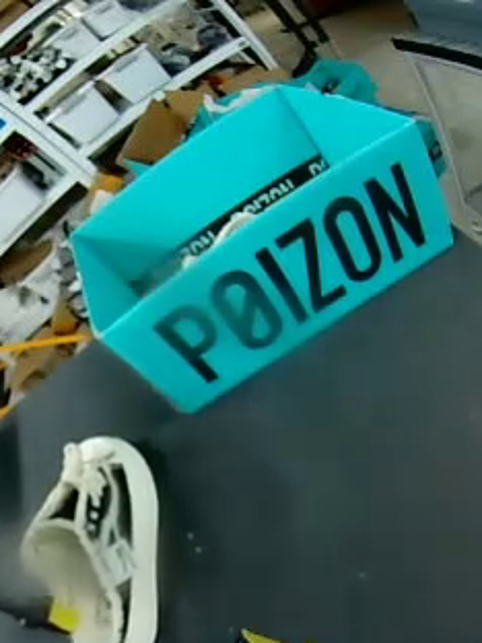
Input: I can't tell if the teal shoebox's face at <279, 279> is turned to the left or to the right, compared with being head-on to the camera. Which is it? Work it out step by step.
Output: Normal (right, down, forward): (0.33, 0.53, -0.78)
Result: Right.
